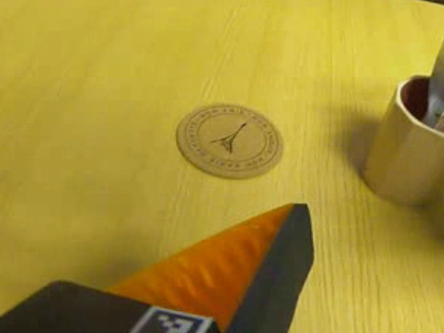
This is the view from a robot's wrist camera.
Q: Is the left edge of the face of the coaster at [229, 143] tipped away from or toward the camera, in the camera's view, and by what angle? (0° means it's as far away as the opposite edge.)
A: 8° toward
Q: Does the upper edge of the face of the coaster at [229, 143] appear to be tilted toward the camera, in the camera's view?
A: no
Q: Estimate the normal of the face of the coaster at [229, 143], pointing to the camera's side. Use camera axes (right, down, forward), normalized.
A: (0.10, -0.58, -0.81)
